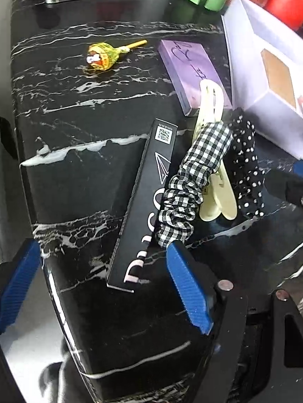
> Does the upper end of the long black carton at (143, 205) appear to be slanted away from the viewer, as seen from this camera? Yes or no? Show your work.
Ends: upper (165, 120); lower (117, 289)
Axis, lower to upper (right, down, forward): [0.26, -0.95, 0.20]
Result: yes
